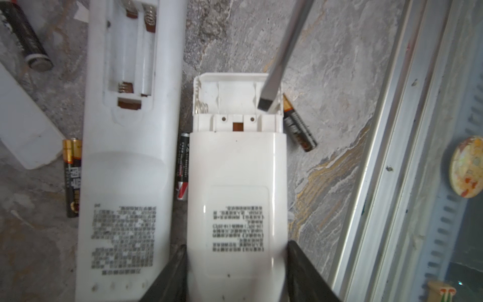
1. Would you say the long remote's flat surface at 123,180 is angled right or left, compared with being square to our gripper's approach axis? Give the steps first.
Normal (right, down, forward): [0.23, 0.05, -0.97]
Fingers: [-0.04, -0.42, 0.90]
Result: right
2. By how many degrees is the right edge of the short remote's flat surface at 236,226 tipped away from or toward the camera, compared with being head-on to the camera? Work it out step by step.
Normal (right, down, forward): [0.03, -0.10, -0.99]
Result: 0°
